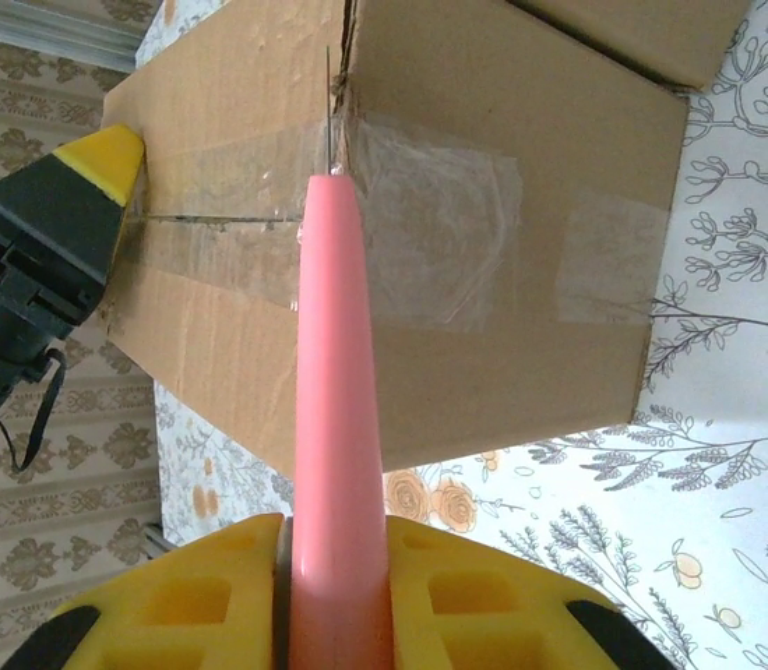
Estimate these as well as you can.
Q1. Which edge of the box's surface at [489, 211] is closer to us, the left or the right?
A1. left

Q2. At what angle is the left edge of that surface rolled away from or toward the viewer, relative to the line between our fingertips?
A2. toward by 33 degrees

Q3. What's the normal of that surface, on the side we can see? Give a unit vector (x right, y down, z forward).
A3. x=0.63, y=0.19, z=-0.76

